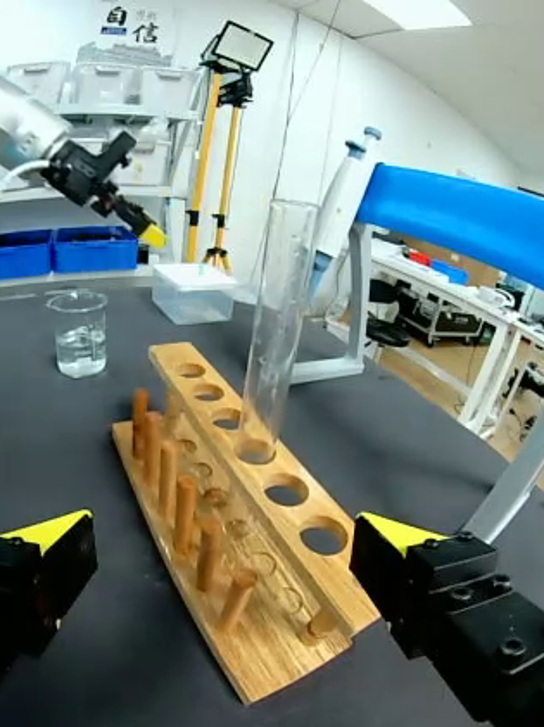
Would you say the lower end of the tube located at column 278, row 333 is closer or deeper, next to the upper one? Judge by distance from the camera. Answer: Deeper
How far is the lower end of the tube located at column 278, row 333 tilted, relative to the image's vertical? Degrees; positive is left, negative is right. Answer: 10
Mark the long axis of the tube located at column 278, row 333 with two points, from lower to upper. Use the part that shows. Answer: column 253, row 463 and column 298, row 202
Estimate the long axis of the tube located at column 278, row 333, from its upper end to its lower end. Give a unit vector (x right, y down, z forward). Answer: x=-0.16, y=0.89, z=0.42
